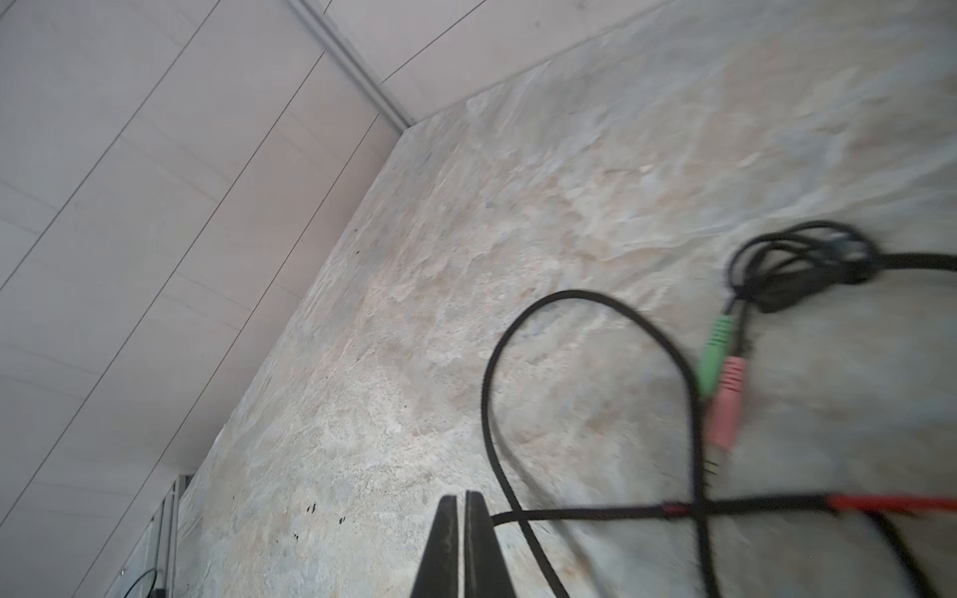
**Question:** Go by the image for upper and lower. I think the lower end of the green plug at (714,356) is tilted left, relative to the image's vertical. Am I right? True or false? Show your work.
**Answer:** Ends: lower (702,396); upper (726,314)
Result: True

